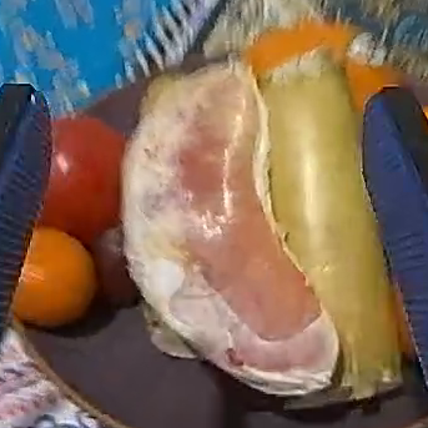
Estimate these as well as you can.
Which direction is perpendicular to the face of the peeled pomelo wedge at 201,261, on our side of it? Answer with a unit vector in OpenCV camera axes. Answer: x=-0.20, y=-0.39, z=-0.90
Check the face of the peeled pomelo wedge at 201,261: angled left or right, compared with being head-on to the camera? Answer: left
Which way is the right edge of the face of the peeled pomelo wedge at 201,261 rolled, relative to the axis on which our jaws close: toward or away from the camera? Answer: toward the camera
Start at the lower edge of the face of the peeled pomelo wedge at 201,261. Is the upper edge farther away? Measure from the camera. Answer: yes
